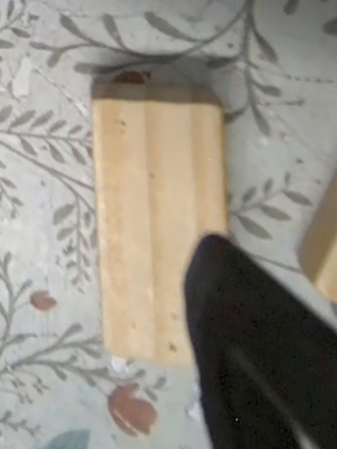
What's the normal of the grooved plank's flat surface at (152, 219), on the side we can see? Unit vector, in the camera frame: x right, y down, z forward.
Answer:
(0.07, 0.43, -0.90)
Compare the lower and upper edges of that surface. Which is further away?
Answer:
The lower edge.
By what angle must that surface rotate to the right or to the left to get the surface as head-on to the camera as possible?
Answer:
Turn it to the left by 3°.
